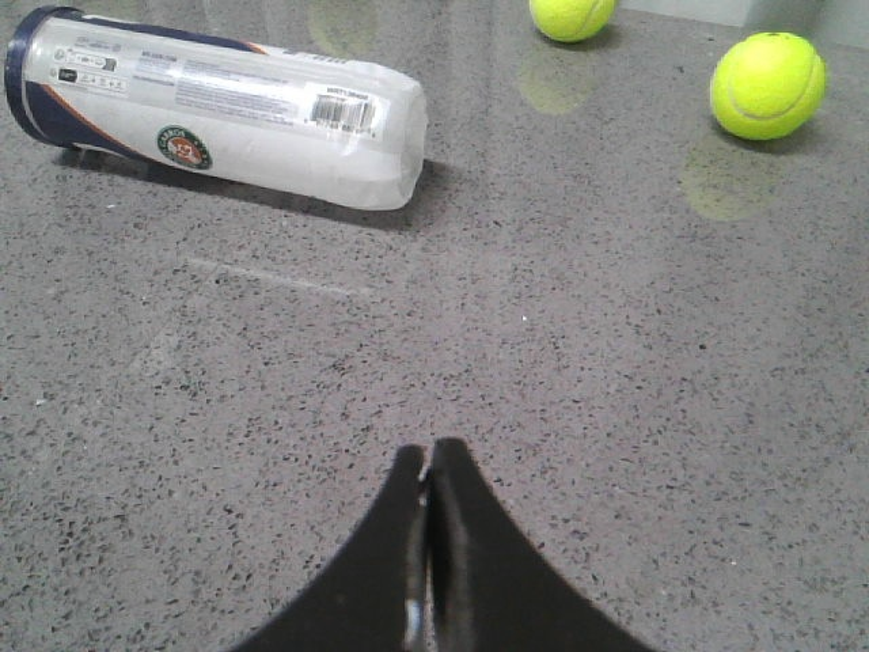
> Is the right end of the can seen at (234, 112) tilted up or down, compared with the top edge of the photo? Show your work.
Ends: right (424, 151); left (5, 67)
Result: down
